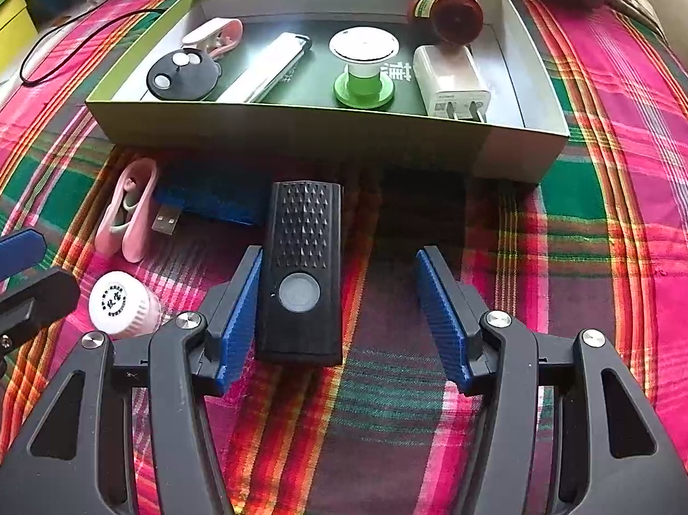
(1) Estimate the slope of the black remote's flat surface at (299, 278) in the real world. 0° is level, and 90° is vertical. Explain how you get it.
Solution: Normal (right, down, forward): x=0.01, y=-0.31, z=-0.95
Up: x=-0.05, y=-0.38, z=-0.93
Result: 5°.
